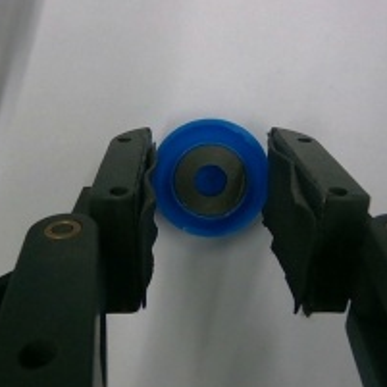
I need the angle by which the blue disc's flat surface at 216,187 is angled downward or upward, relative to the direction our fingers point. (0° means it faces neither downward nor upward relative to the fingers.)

upward by 16°

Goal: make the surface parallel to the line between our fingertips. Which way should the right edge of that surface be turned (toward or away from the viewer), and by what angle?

0°

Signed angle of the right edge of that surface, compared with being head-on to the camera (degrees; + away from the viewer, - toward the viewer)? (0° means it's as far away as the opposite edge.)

5

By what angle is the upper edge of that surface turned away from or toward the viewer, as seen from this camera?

toward the viewer by 3°

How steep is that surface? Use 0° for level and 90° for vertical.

4°

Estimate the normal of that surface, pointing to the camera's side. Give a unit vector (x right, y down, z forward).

[0.03, 0.06, -1.00]

